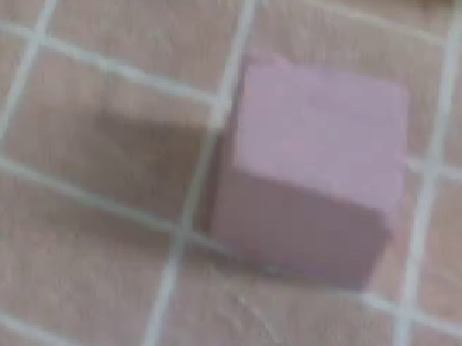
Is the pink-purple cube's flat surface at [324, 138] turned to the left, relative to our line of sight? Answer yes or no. No
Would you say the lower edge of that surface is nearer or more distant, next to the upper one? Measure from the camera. Nearer
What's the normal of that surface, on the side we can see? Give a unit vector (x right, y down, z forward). x=0.18, y=-0.53, z=-0.83
